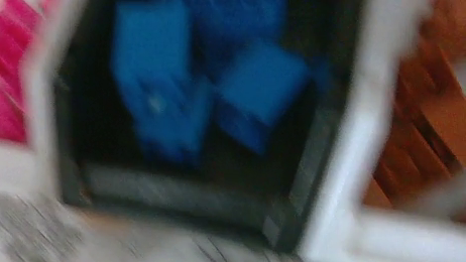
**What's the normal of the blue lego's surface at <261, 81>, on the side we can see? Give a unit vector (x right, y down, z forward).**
[0.04, -0.51, -0.86]

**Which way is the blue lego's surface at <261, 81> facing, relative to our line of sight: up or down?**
up

